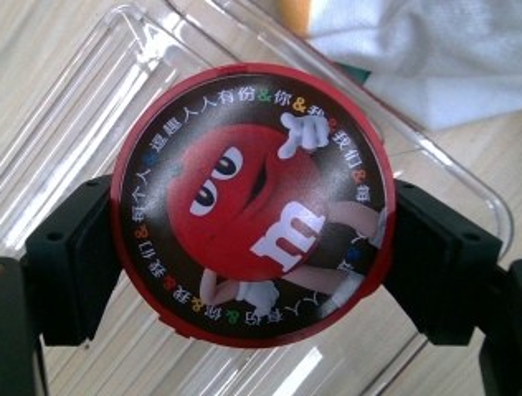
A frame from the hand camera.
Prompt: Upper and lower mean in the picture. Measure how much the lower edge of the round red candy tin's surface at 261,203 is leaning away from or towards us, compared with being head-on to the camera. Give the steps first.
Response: Normal (right, down, forward): [0.06, 0.06, -1.00]
Result: Away by 4°

